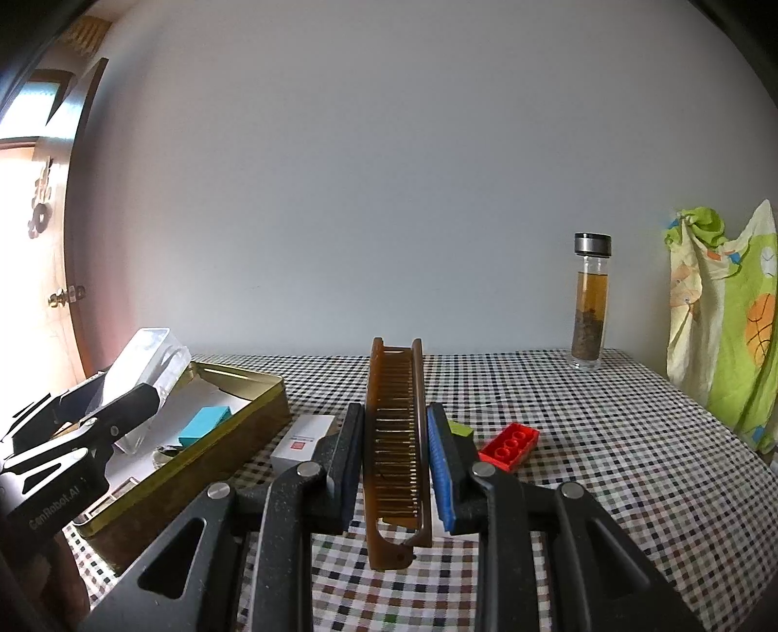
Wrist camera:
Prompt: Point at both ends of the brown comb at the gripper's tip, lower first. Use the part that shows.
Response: 401,569 and 394,338

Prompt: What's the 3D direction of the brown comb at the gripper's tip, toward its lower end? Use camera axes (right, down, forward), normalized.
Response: [0.01, 0.72, -0.69]

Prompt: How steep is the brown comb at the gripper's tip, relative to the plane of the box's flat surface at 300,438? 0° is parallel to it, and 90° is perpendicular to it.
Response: 33°

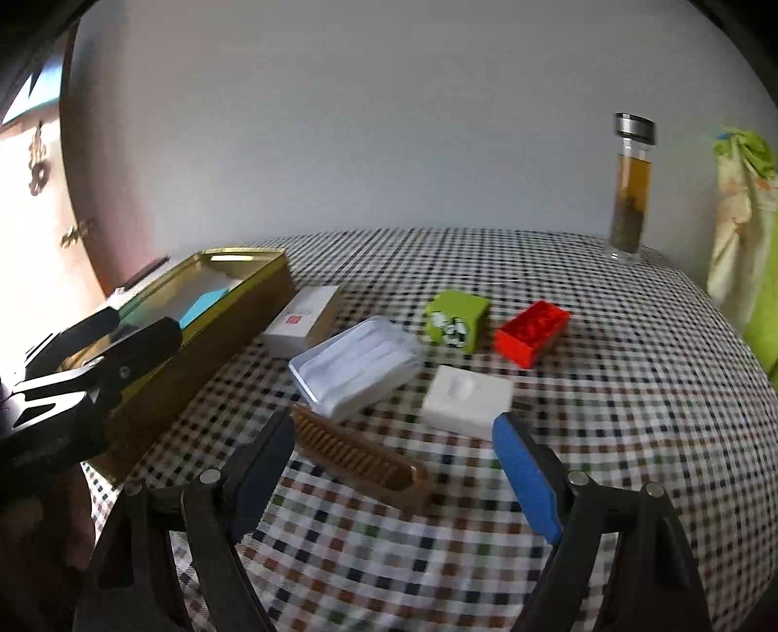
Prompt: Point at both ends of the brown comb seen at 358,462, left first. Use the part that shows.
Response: 285,416 and 436,501

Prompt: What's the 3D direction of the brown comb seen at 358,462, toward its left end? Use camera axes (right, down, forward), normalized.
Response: [-0.84, -0.24, 0.49]

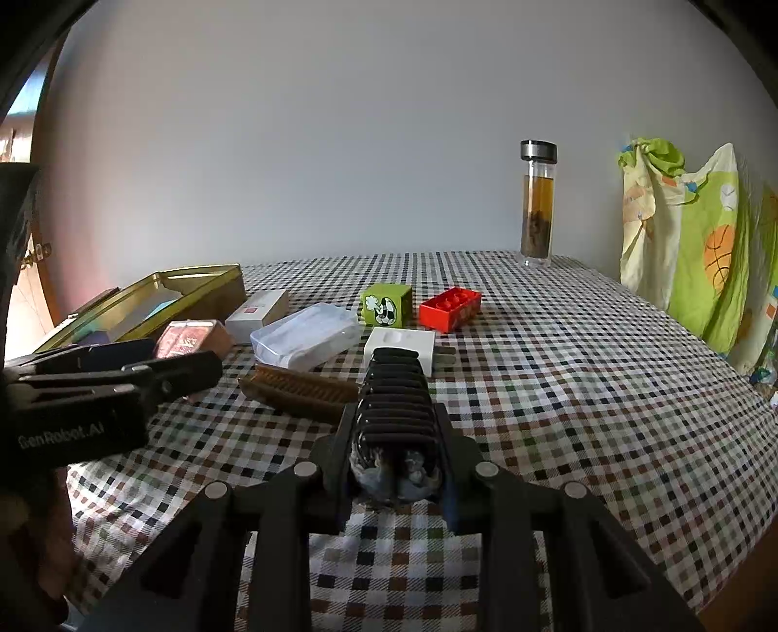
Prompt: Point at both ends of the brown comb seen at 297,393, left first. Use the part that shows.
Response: 238,378 and 356,406

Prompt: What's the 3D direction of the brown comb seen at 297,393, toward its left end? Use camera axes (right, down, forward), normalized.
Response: [-0.95, -0.09, 0.28]

